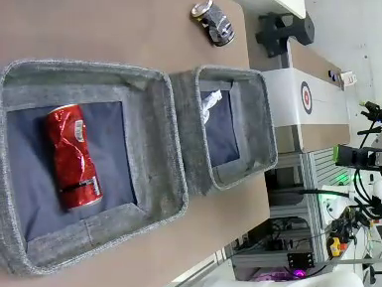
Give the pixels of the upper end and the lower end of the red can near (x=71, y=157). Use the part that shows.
(x=63, y=106) and (x=83, y=207)
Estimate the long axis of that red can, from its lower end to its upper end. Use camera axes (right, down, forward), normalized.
(-0.19, -0.98, -0.04)
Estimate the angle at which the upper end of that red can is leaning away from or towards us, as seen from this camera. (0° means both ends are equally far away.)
0 degrees
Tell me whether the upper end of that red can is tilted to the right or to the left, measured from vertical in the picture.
left
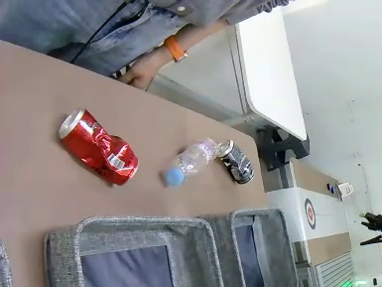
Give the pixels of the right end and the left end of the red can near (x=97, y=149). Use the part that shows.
(x=132, y=176) and (x=63, y=122)
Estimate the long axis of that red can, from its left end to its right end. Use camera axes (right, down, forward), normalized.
(0.59, 0.58, 0.55)
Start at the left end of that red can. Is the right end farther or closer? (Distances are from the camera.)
farther
